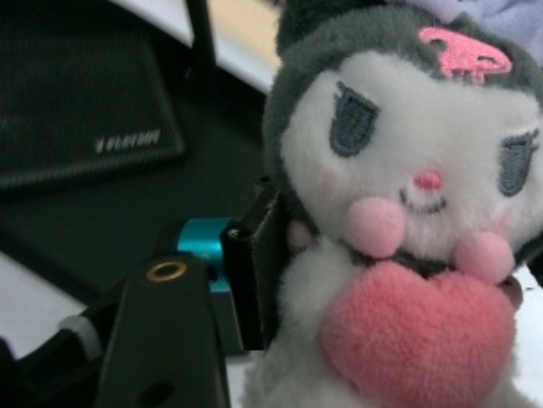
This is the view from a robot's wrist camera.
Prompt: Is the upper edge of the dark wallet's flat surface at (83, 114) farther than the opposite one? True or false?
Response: true

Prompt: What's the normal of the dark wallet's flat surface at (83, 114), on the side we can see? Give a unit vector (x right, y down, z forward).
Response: x=0.03, y=-0.44, z=-0.90

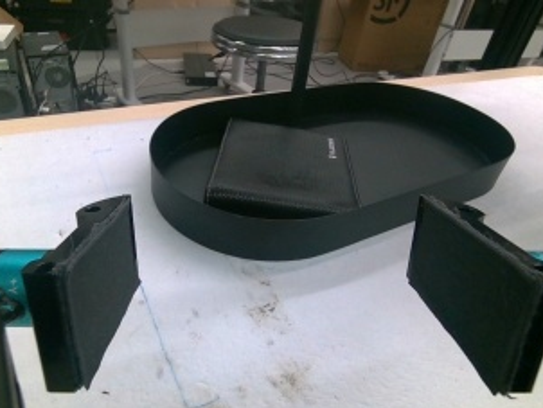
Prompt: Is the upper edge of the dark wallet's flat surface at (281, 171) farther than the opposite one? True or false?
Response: true

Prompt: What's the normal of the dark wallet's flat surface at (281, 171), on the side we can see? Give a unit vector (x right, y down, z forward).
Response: x=0.17, y=-0.79, z=-0.59

